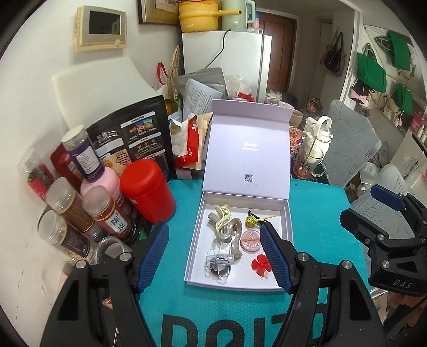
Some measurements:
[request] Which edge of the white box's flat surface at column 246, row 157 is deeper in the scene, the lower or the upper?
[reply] Upper
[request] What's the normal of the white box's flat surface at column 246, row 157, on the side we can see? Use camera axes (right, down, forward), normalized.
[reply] x=-0.08, y=-0.21, z=-0.97
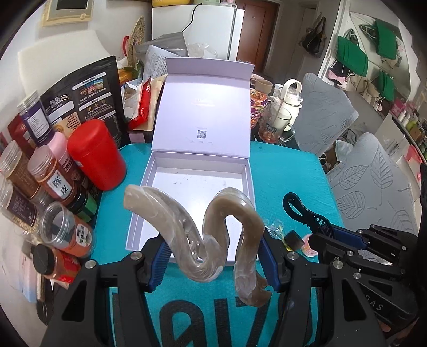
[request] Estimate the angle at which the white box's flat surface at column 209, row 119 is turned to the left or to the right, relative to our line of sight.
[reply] Right by 3 degrees
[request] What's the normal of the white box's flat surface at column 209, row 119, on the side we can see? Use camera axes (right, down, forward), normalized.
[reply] x=0.07, y=-0.10, z=-0.99
